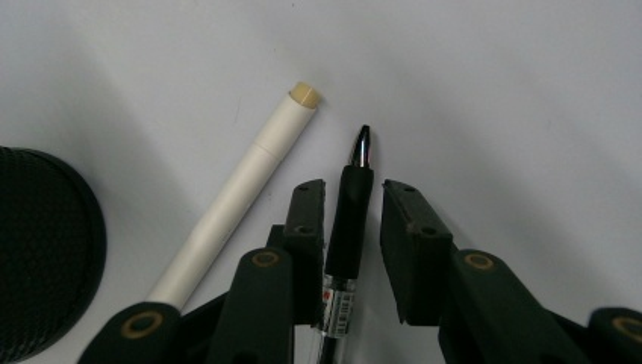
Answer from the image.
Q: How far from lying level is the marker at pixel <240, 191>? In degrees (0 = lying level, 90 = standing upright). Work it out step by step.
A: Ends: lower <160, 308>; upper <312, 87>
Axis, upper to lower (right, down, forward): [-0.56, 0.83, -0.07]
Up: [-0.08, -0.14, -0.99]
Result: 0 deg.
